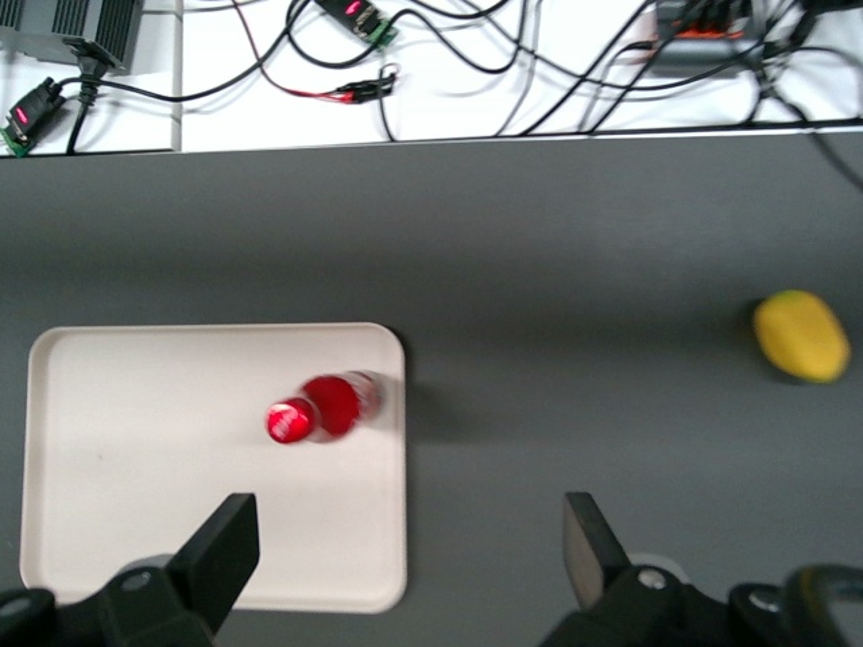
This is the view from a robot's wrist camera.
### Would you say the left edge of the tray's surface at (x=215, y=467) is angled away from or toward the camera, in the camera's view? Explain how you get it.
Normal (right, down, forward): [-0.09, -0.06, -0.99]
Result: away

